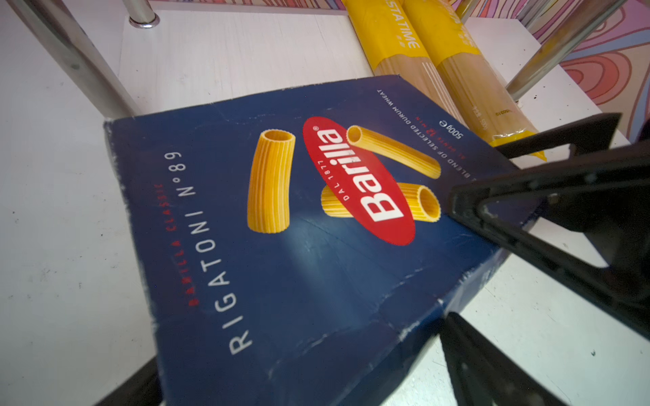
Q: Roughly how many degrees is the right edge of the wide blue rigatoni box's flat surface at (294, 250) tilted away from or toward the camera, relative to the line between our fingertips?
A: 10 degrees away.
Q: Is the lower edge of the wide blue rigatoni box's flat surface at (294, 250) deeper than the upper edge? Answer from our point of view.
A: No.
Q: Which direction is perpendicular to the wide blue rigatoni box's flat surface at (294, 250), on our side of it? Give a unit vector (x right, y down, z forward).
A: (0.18, -0.59, -0.79)
